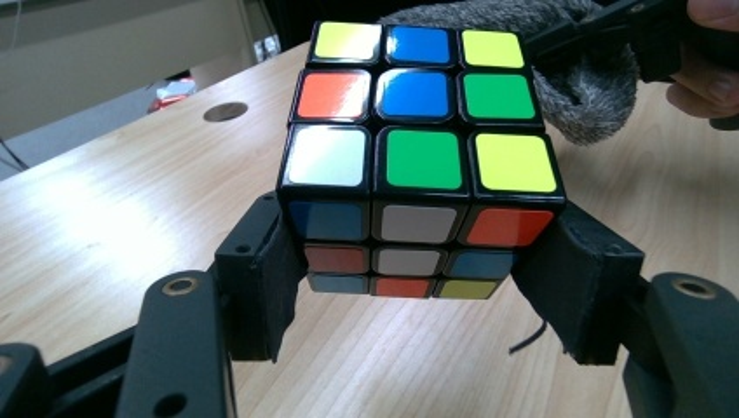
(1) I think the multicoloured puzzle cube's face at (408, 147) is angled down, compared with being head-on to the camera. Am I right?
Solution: nope
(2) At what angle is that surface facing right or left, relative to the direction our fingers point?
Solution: 0°
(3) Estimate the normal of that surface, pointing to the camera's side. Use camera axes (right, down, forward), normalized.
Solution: x=0.00, y=-0.43, z=-0.90
